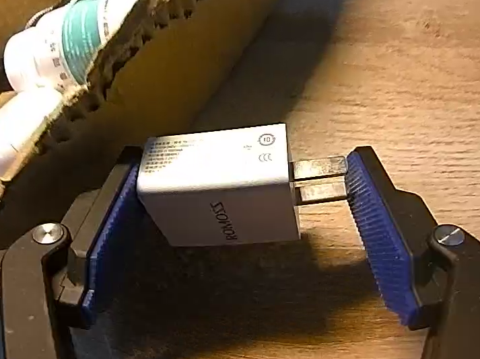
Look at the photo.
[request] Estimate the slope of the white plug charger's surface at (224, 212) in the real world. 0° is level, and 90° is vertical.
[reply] 77°
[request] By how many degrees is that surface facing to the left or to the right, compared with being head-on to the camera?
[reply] 4° left
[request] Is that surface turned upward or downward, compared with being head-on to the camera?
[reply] Down
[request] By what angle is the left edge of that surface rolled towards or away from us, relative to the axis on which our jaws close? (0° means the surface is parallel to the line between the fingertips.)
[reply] 0°
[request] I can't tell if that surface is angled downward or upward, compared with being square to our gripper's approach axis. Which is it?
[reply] Down
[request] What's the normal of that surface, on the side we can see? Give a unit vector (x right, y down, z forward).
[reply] x=-0.01, y=0.80, z=-0.61
